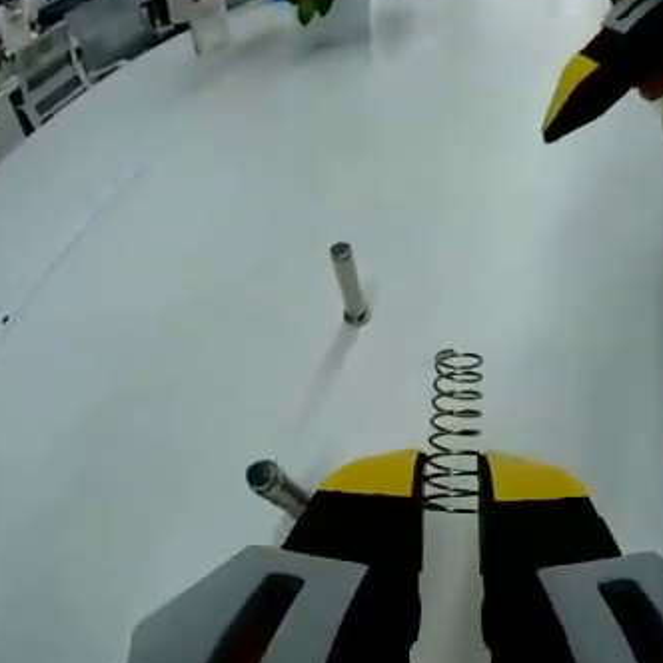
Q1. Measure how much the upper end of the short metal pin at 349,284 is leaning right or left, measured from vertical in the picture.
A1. left by 15°

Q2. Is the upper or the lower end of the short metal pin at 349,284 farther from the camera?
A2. lower

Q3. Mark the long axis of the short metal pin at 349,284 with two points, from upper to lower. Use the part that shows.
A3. 338,242 and 360,326

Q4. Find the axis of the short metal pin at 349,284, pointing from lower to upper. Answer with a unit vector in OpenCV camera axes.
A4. (-0.21, -0.56, -0.80)

